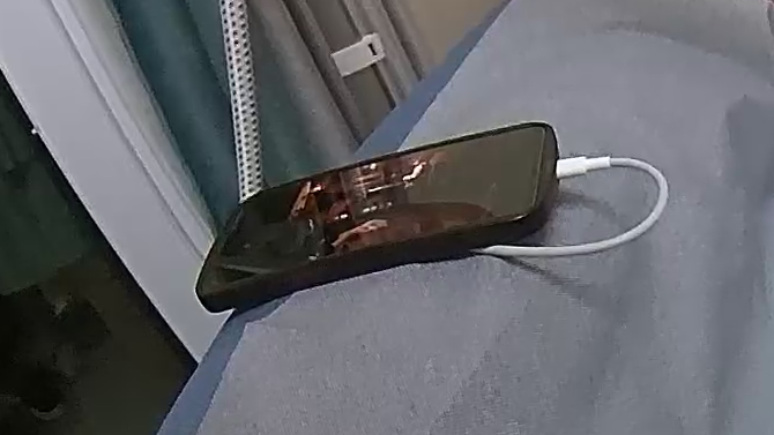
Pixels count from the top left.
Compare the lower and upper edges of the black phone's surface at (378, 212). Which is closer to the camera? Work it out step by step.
Normal (right, down, forward): x=-0.34, y=-0.79, z=-0.50
Result: lower
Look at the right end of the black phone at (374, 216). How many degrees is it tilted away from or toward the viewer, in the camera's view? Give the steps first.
Ends: right (562, 171); left (192, 273)
Axis, left to right (right, down, forward): x=0.94, y=-0.22, z=-0.28
Result: 18° toward
